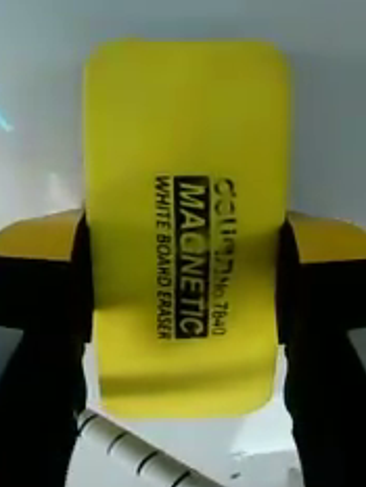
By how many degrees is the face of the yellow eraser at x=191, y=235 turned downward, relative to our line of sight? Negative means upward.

16

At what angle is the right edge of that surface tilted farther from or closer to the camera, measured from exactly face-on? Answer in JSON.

{"direction": "farther", "degrees": 5}

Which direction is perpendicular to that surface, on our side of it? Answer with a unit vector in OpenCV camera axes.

(0.06, 0.30, -0.95)

